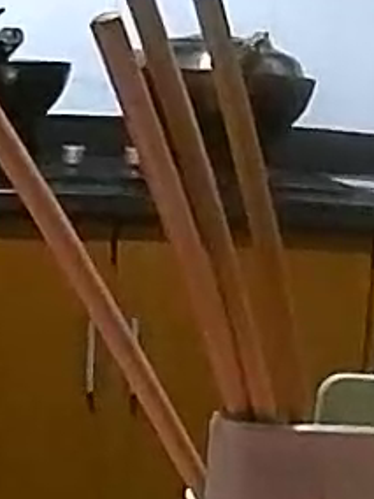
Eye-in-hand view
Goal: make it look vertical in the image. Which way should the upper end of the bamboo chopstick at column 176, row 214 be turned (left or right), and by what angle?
turn it 19 degrees right
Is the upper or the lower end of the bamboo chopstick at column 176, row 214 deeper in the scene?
lower
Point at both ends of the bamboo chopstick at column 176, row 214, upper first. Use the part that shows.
column 104, row 15 and column 242, row 417
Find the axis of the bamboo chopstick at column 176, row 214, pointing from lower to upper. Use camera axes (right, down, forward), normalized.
[-0.28, -0.88, -0.39]
